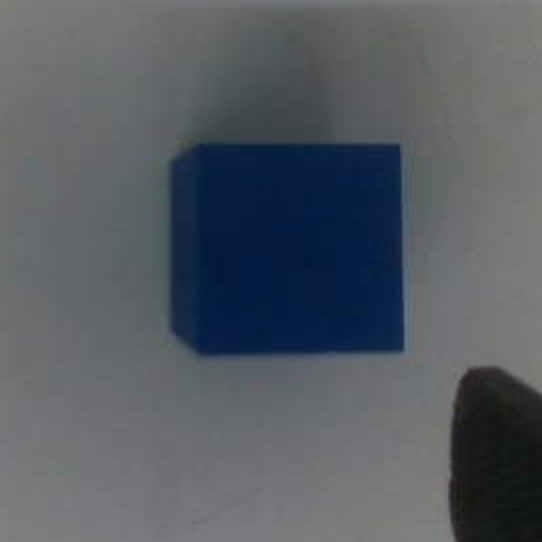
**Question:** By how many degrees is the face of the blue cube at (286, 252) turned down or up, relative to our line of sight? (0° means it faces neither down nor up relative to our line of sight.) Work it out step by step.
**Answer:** Normal (right, down, forward): x=0.21, y=0.00, z=-0.98
Result: 1° up.

